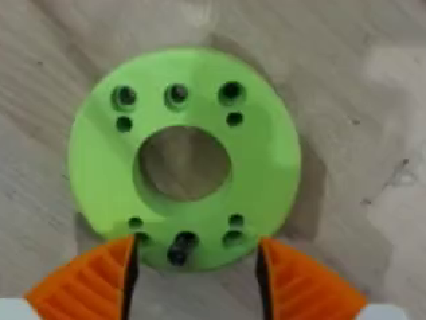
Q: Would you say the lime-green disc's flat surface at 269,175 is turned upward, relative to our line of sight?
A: nope
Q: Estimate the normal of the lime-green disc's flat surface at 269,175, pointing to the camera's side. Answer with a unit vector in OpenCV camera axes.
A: (0.00, 0.31, -0.95)
